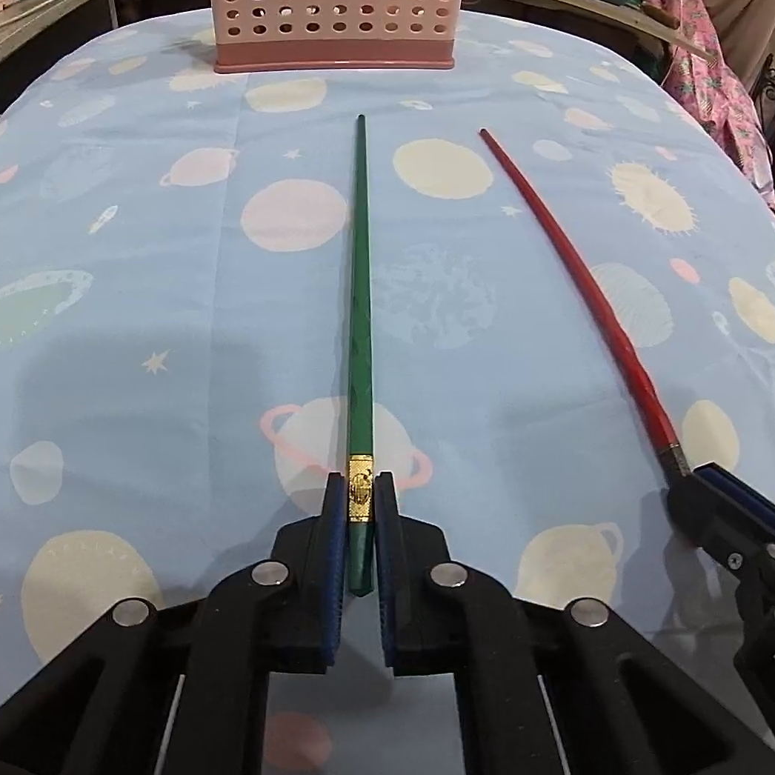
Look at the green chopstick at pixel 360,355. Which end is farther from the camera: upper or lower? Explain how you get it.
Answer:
Ends: upper 360,115; lower 360,595
Axis, lower to upper (right, down, forward): x=-0.03, y=-0.88, z=0.47
Result: upper
